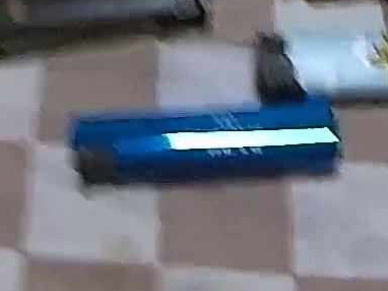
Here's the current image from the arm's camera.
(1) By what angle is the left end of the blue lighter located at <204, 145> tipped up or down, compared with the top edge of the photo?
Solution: down by 3°
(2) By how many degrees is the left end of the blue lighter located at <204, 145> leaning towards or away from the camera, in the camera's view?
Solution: towards the camera by 2°
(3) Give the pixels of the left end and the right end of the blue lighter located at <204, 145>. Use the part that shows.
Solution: <69, 151> and <339, 135>
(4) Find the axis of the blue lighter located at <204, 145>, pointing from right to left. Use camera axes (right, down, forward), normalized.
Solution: (-1.00, 0.06, -0.02)
